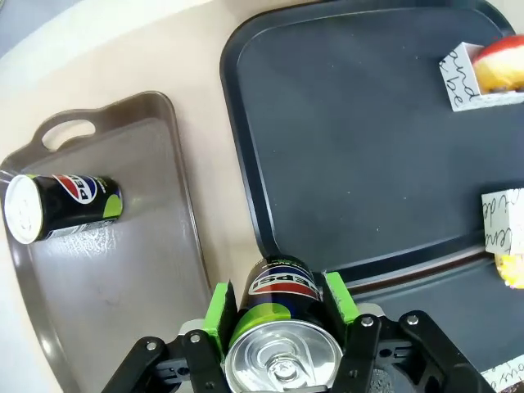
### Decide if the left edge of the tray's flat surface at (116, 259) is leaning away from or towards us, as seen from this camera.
Away from us

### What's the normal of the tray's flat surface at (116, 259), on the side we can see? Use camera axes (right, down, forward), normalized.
x=-0.12, y=0.06, z=-0.99

